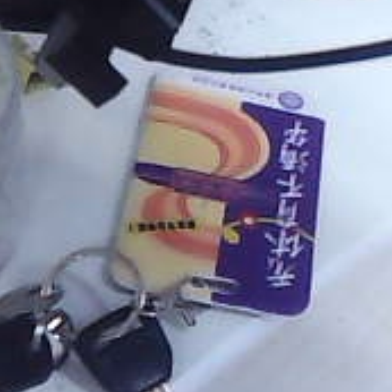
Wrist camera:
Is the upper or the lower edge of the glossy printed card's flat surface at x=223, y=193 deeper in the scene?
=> The upper edge.
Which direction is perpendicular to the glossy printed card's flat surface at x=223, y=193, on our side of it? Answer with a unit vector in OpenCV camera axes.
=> x=0.14, y=-0.63, z=-0.76
